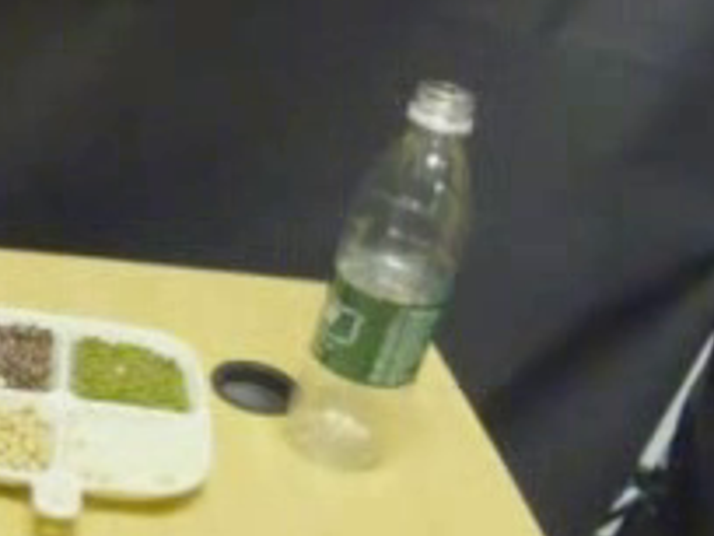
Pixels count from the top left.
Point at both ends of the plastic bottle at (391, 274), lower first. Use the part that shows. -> (326, 464) and (444, 81)
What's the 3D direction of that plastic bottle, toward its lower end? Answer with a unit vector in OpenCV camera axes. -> [-0.26, 0.94, 0.21]
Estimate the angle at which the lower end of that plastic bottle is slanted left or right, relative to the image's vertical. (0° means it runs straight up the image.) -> left by 17°
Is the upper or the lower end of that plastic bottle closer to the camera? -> the upper end
